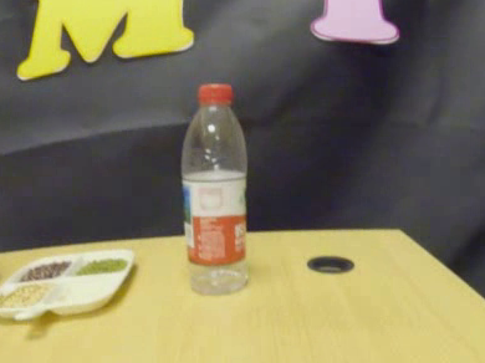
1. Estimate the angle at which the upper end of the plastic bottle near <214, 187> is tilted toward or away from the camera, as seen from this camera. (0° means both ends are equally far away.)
3° toward.
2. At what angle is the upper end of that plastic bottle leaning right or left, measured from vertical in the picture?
2° left.
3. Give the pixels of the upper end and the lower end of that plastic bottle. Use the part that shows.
<213, 83> and <221, 293>
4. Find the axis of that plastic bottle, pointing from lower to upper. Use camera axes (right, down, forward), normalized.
[-0.04, -1.00, -0.04]
